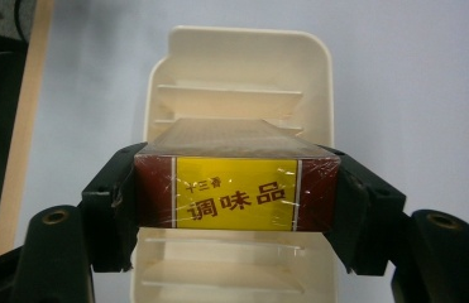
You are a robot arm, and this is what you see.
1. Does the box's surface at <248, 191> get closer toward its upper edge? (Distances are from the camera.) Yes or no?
Yes.
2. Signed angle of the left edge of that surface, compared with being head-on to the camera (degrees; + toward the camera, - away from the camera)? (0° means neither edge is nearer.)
10
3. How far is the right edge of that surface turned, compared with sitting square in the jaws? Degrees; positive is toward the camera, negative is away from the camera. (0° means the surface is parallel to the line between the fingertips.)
0
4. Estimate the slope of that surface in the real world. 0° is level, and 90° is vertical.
23 deg.
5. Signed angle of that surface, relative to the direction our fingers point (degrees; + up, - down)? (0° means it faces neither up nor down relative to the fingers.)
5
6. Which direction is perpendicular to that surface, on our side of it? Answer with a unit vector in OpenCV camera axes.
(0.12, 0.23, -0.97)
